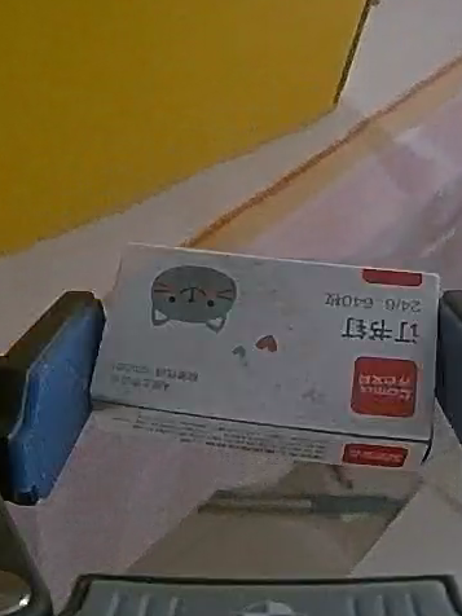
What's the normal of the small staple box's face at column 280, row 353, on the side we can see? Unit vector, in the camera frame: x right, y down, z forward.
(-0.08, -0.54, -0.84)
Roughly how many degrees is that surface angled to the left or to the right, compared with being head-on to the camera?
left by 2 degrees
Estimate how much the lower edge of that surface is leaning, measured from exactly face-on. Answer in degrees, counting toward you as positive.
30
